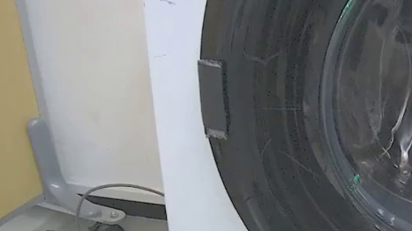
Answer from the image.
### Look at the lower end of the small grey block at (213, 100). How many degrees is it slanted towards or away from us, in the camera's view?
13° away

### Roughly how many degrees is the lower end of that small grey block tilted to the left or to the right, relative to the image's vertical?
5° right

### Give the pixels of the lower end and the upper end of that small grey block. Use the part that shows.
(216, 139) and (210, 58)

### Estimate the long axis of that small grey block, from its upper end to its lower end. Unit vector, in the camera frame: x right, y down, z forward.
[0.05, 0.97, 0.25]

